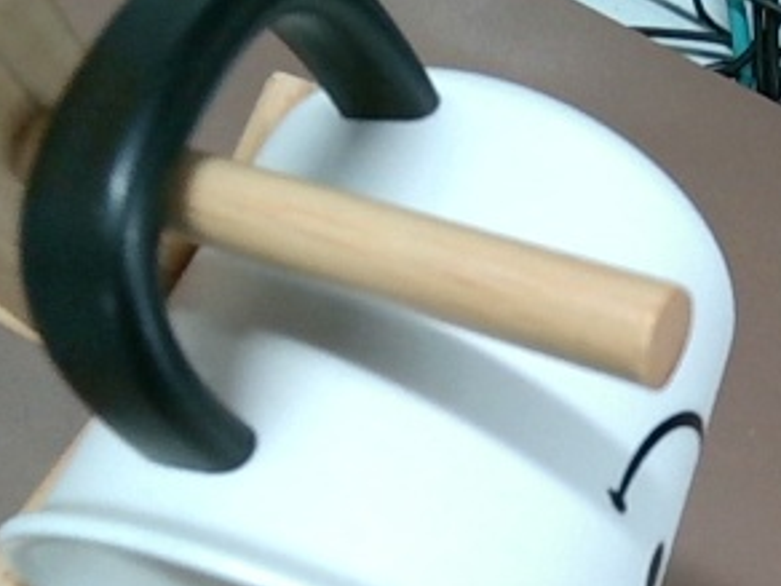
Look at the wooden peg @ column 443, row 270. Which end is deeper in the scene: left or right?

Left.

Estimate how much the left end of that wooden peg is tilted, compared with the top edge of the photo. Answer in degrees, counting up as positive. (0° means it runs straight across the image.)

17

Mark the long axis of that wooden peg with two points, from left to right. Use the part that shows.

column 178, row 191 and column 686, row 344

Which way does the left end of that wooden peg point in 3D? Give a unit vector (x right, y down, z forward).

(-0.80, -0.24, 0.55)

